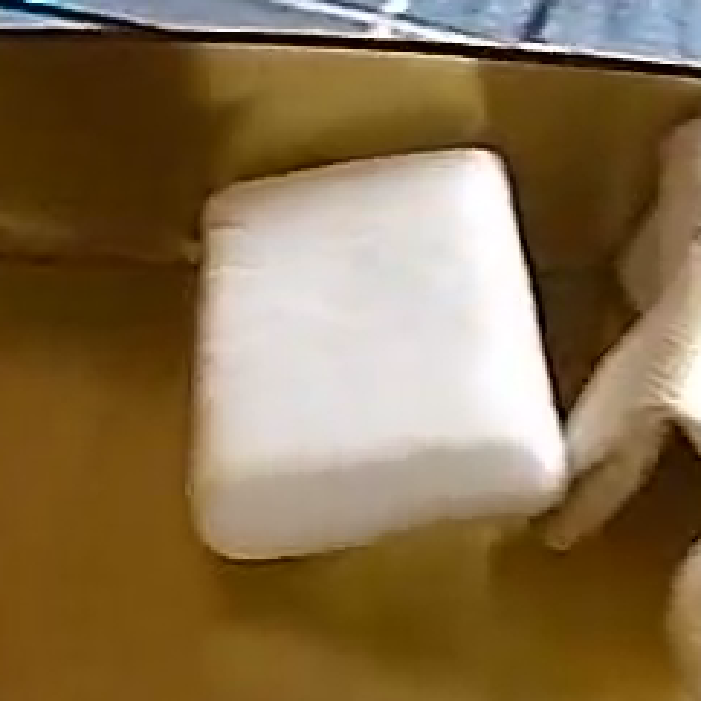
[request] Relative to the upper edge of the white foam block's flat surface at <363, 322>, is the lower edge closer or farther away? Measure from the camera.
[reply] closer
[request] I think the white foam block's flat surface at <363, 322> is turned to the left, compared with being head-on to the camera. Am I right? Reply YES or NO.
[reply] YES
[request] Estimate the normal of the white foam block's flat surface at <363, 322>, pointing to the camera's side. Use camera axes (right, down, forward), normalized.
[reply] x=-0.14, y=-0.81, z=-0.57
